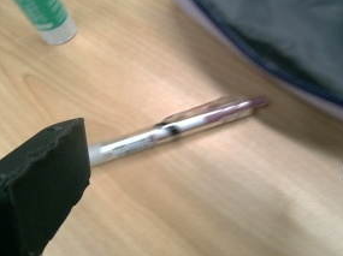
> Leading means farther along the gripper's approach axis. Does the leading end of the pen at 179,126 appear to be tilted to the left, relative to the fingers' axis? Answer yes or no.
No.
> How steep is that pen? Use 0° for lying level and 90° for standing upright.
3°.
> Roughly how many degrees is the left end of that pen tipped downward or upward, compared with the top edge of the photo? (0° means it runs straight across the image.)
20° down.
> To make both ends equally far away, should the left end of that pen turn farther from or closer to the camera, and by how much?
Turn it 6° farther from the camera.
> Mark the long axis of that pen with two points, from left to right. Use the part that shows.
89,159 and 264,95
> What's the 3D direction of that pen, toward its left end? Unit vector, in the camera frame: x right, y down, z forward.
(-0.94, 0.34, -0.06)
